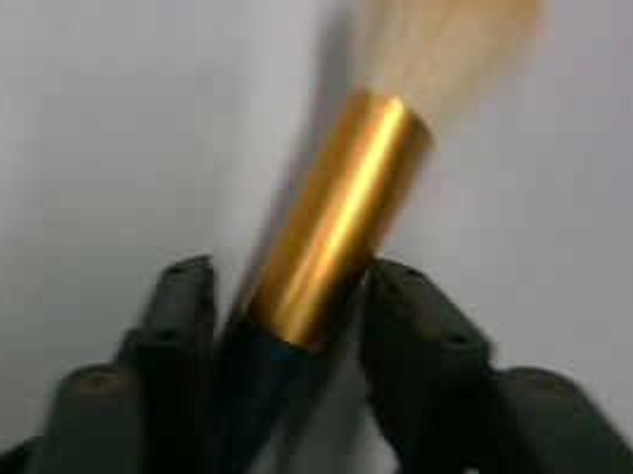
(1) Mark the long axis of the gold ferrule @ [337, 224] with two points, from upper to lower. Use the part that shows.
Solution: [399, 99] and [280, 338]
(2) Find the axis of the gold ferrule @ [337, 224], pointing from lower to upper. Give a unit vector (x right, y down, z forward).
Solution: x=0.44, y=-0.89, z=0.11
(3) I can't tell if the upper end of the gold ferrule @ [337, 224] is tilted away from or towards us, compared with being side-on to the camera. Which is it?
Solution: Away from us
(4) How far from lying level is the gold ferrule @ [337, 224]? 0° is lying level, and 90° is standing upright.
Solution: 0 degrees
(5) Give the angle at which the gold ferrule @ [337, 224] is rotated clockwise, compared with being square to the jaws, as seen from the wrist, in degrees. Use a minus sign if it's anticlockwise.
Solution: 27
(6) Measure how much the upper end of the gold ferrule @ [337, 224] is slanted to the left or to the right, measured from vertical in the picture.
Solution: To the right by 26 degrees
